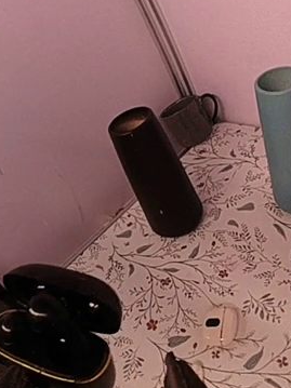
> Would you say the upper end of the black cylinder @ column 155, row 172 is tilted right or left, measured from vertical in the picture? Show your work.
Ends: upper column 124, row 112; lower column 184, row 234
Result: left
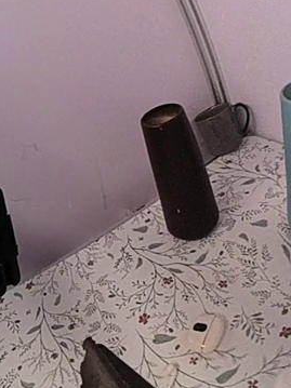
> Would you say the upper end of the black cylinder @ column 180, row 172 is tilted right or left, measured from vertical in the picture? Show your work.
Ends: upper column 156, row 107; lower column 198, row 238
Result: left
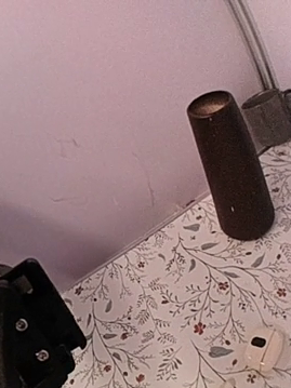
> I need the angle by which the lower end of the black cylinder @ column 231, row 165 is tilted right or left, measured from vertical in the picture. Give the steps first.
Ends: lower column 251, row 240; upper column 205, row 93
Result: 17 deg right
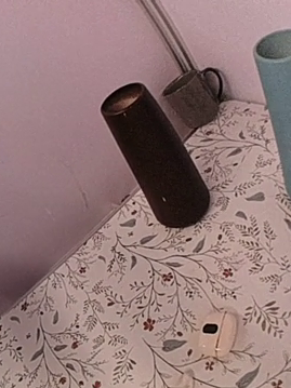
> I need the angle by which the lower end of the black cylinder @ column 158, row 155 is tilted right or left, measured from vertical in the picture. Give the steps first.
Ends: lower column 193, row 224; upper column 118, row 89
Result: 29 deg right
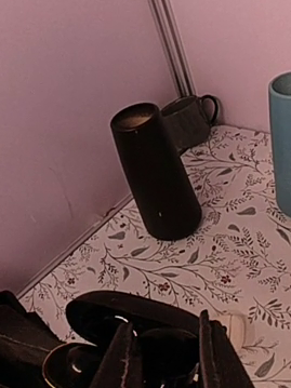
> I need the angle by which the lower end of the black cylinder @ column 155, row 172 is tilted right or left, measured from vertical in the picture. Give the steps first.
Ends: lower column 182, row 238; upper column 129, row 106
Result: 22 deg right
